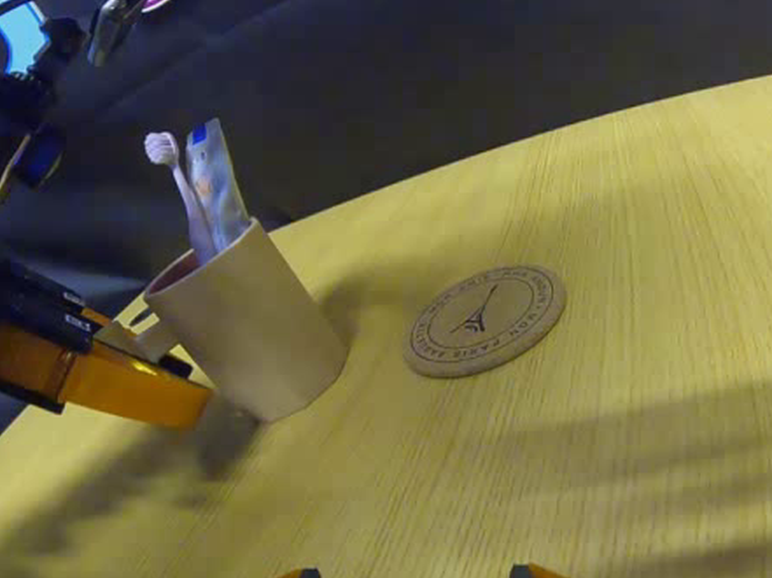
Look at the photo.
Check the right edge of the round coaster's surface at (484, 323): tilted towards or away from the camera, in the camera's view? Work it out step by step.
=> Normal (right, down, forward): x=-0.51, y=-0.77, z=-0.39
Result: towards
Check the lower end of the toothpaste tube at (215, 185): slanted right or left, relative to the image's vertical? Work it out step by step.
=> Ends: lower (235, 248); upper (197, 122)
Result: right
